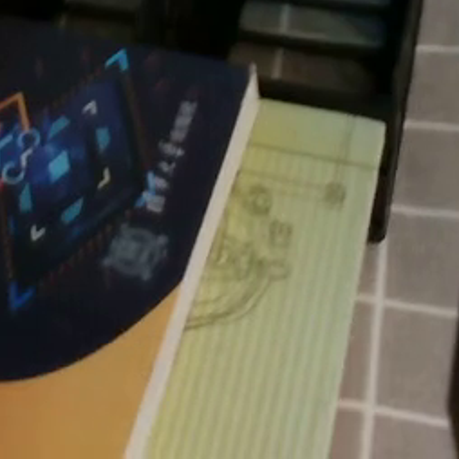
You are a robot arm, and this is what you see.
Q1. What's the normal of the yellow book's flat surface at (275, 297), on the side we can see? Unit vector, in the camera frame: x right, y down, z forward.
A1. x=-0.03, y=-0.45, z=-0.89

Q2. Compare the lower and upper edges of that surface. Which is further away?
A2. the upper edge

